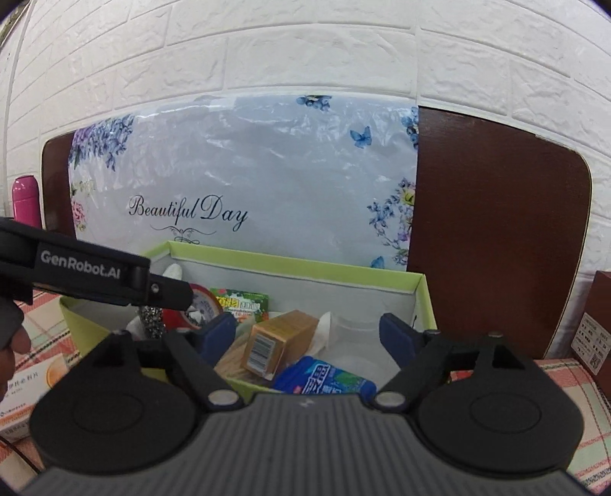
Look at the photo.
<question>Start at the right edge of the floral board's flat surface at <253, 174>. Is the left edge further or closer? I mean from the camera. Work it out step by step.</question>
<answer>Normal (right, down, forward): (-0.23, 0.27, -0.93)
Result: Further.</answer>
